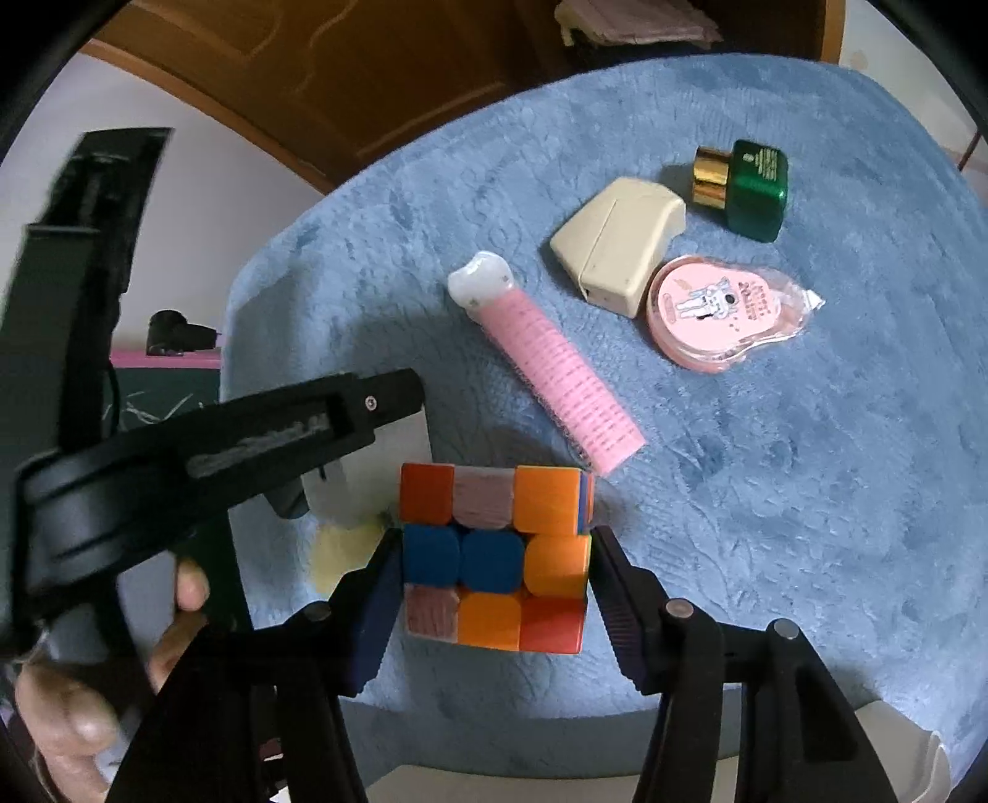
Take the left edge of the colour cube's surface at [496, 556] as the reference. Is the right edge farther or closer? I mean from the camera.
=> closer
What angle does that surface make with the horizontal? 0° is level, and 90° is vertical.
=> 11°
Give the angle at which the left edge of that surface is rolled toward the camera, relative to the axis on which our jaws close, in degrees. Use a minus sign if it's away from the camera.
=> -11
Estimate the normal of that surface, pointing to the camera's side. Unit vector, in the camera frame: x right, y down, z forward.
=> x=-0.20, y=-0.21, z=-0.96
